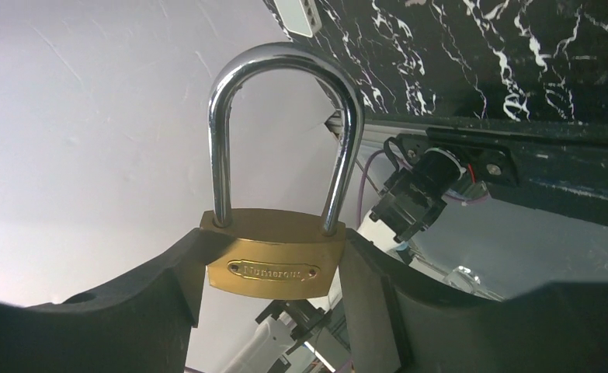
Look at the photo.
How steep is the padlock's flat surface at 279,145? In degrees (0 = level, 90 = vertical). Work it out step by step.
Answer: Normal (right, down, forward): x=0.47, y=0.24, z=-0.85
Up: x=-0.69, y=0.70, z=-0.18
Result: 90°
